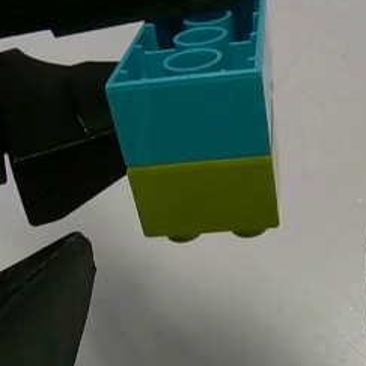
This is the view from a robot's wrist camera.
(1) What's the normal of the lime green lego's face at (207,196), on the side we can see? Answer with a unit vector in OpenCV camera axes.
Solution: x=-0.13, y=0.49, z=-0.86
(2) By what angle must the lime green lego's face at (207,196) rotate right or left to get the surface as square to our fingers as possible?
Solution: Turn it right by 1 degree
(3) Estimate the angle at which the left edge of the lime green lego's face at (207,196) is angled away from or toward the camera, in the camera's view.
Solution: Away from the camera by 6 degrees
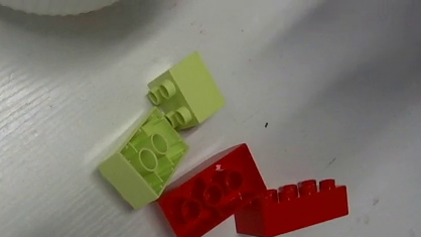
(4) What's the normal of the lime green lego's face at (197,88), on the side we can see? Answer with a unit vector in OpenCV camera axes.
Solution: x=0.49, y=-0.14, z=-0.86
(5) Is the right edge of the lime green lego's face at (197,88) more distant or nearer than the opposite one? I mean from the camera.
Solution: More distant
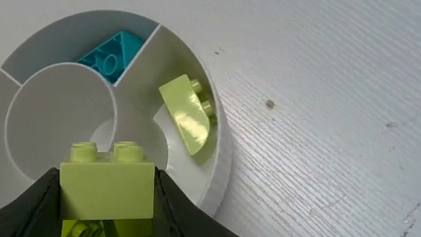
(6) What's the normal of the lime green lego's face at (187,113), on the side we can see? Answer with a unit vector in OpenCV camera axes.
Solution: x=-0.16, y=-0.28, z=-0.95
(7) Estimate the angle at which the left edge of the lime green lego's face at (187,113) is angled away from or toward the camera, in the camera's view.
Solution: Away from the camera by 13 degrees
